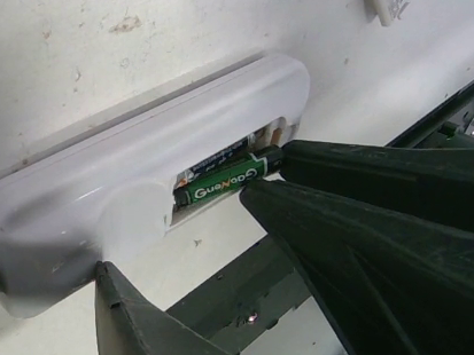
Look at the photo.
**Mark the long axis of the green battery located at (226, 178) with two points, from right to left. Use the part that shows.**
(283, 154) and (173, 201)

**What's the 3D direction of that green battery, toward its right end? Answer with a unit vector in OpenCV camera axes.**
x=0.74, y=-0.33, z=0.59

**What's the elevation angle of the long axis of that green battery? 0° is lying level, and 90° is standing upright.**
9°

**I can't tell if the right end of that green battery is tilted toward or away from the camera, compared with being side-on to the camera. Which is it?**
away from the camera

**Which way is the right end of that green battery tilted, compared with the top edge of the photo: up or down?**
up

